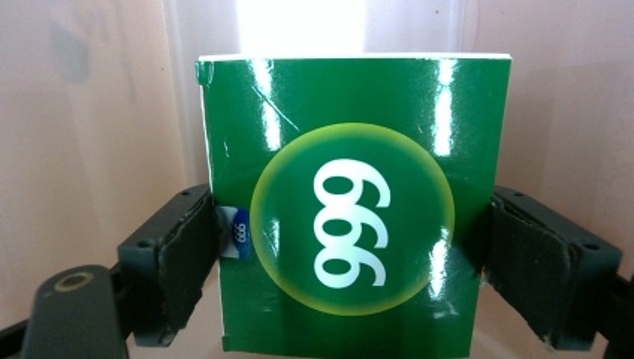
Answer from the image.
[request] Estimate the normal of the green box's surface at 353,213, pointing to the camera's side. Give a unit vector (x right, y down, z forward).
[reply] x=-0.06, y=0.23, z=-0.97
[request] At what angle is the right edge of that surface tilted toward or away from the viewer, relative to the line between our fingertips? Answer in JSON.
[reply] {"direction": "toward", "degrees": 4}
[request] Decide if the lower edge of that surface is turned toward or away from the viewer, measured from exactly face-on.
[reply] away
